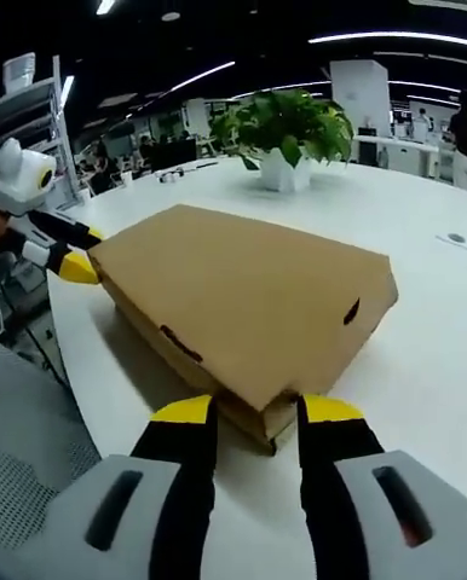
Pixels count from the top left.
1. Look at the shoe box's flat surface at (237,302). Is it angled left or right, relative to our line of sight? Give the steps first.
Normal (right, down, forward): [-0.18, -0.75, -0.63]
Result: left
